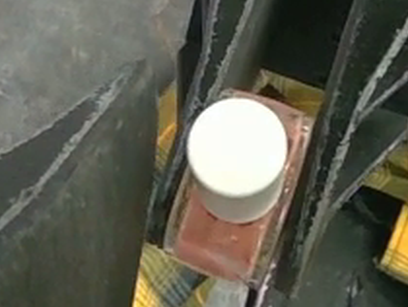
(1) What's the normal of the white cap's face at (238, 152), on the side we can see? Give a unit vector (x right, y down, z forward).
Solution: [-0.01, -0.16, -0.99]
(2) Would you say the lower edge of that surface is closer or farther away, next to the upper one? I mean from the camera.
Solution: closer
